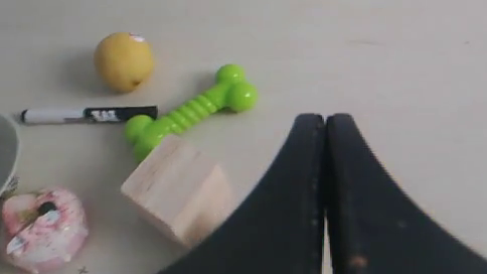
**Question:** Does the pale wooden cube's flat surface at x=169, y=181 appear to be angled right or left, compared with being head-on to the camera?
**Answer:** left

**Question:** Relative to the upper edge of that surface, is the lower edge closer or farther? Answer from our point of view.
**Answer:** closer

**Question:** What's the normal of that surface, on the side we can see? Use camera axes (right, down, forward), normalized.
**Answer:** [-0.08, -0.52, -0.85]

